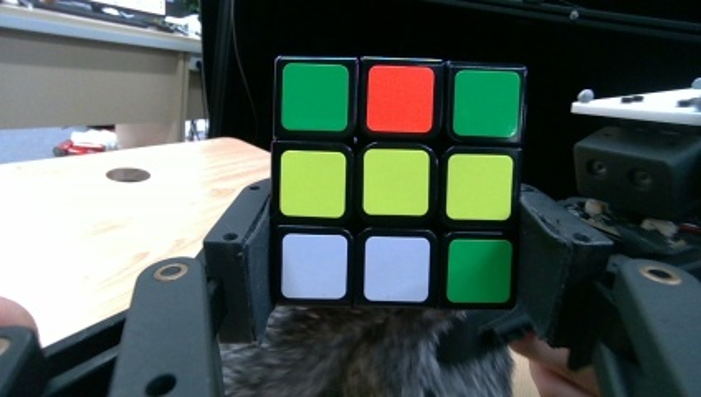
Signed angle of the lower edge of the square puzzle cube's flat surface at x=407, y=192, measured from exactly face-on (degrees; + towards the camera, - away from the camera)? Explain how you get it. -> Normal (right, down, forward): [-0.04, 0.09, -0.99]
Result: -4
